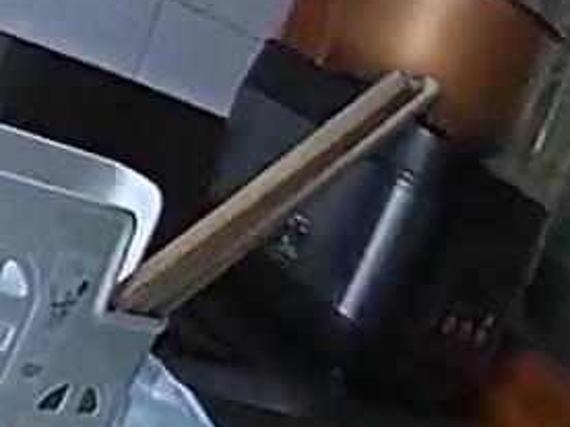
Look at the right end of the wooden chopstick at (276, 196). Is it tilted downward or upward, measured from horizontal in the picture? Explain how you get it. Ends: right (428, 73); left (118, 316)
Result: Upward.
